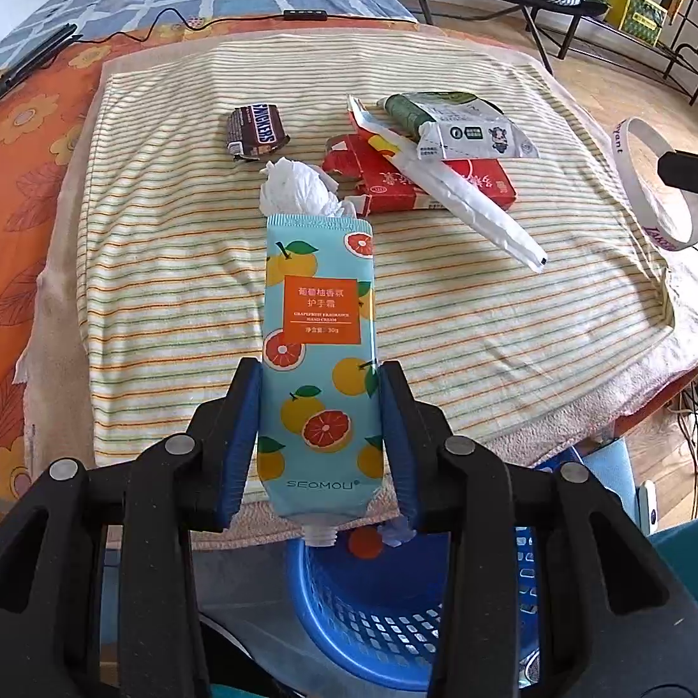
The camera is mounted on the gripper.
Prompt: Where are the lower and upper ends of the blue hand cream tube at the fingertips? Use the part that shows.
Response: column 321, row 546 and column 319, row 212

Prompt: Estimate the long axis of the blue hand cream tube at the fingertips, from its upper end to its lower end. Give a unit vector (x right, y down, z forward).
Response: x=0.03, y=0.97, z=-0.25

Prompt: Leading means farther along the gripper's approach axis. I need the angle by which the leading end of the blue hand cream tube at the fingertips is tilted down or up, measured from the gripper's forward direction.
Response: up by 49°

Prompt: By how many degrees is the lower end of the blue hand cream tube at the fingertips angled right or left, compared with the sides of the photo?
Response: 0°

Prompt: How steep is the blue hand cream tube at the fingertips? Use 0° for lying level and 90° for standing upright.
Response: 7°

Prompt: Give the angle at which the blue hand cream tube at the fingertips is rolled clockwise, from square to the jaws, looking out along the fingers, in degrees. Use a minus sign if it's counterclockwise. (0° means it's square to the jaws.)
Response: 0

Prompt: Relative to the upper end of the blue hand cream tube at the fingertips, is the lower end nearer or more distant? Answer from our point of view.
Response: nearer

